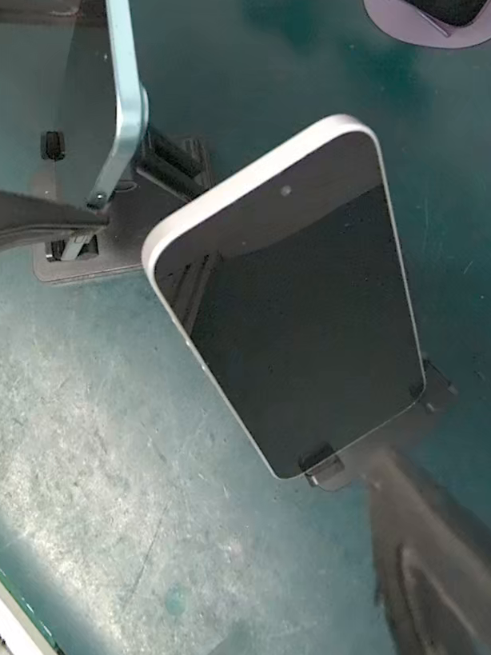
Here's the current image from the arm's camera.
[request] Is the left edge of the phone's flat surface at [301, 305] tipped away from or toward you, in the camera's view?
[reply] toward
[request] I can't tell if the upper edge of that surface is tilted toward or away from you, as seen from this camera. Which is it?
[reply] toward
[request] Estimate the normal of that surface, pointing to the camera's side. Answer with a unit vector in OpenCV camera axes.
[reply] x=0.44, y=0.68, z=-0.58
